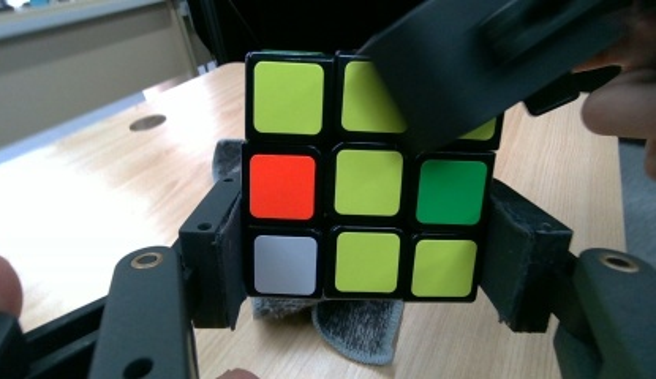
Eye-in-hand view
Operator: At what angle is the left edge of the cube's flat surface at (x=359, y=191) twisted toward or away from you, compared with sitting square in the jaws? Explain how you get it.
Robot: Normal (right, down, forward): x=-0.03, y=0.23, z=-0.97
Line between the fingertips: x=1.00, y=0.00, z=0.02
Result: away by 3 degrees
